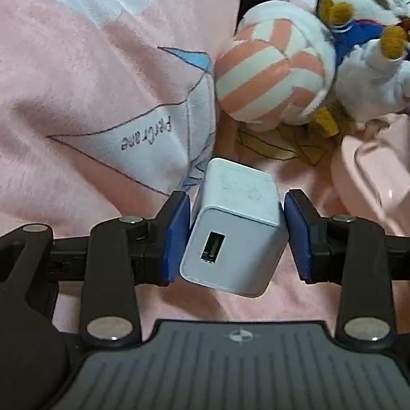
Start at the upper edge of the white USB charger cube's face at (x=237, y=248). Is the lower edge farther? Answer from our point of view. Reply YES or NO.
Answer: YES
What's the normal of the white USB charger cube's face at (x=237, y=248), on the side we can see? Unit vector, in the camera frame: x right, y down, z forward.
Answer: (-0.01, 0.40, -0.92)
